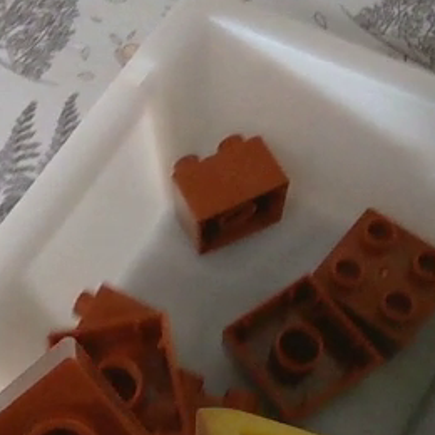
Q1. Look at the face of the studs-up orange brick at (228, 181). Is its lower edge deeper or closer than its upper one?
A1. Closer.

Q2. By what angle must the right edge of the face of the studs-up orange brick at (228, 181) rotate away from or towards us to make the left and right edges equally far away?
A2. 0°.

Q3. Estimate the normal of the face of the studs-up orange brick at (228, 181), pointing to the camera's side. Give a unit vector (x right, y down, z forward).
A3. x=-0.01, y=-0.41, z=-0.91

